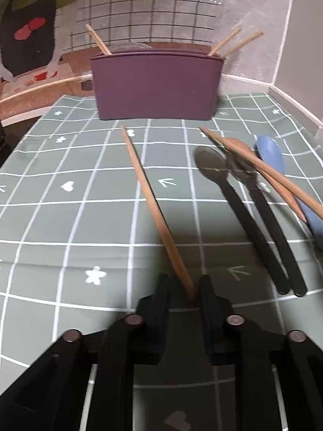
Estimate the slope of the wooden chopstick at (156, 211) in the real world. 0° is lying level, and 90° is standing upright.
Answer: 0°.
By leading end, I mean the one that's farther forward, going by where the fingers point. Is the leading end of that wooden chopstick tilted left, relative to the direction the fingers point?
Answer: Yes.
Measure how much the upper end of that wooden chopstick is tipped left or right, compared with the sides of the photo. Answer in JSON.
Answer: {"direction": "left", "degrees": 22}
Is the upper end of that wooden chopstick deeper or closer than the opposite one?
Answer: Deeper.
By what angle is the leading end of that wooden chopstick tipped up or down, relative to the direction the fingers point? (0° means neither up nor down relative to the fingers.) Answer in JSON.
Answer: {"direction": "up", "degrees": 39}
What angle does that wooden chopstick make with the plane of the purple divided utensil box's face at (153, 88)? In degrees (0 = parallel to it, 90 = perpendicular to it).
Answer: 70°.
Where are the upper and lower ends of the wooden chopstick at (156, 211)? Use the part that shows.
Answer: (121, 124) and (193, 298)
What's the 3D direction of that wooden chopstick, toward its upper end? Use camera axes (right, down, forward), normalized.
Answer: (-0.31, -0.73, 0.61)
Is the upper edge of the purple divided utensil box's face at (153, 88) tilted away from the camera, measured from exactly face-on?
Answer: No.
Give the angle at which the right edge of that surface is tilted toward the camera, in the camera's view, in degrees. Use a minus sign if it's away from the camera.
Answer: 4
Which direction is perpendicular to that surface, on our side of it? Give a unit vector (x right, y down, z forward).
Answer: (-0.02, 0.79, -0.61)
